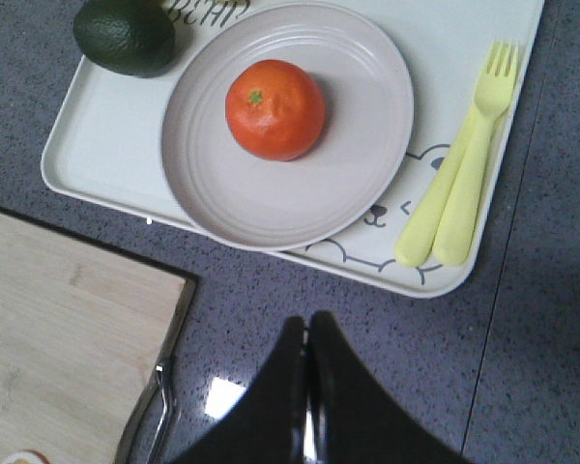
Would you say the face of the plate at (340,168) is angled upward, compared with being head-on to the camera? Yes.
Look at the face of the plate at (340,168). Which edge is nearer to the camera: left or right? Right.
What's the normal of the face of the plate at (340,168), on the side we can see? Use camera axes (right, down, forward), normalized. [-0.32, -0.21, -0.92]
